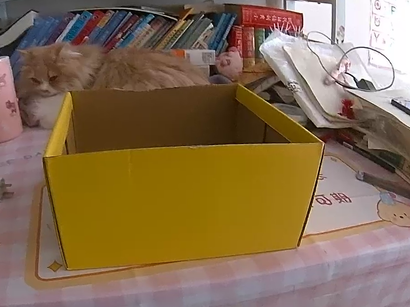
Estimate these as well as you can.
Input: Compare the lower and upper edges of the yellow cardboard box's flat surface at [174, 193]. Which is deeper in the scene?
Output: The lower edge.
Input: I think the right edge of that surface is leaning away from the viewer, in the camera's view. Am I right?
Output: Yes.
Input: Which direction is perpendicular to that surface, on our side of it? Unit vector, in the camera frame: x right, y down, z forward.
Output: (0.27, 0.41, -0.87)
